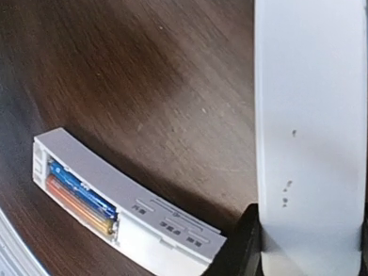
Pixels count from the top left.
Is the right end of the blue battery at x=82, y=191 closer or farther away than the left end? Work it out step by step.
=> Ends: right x=117, y=216; left x=49, y=164
Axis, left to right (right, down, forward): (0.85, 0.44, -0.27)
Result: closer
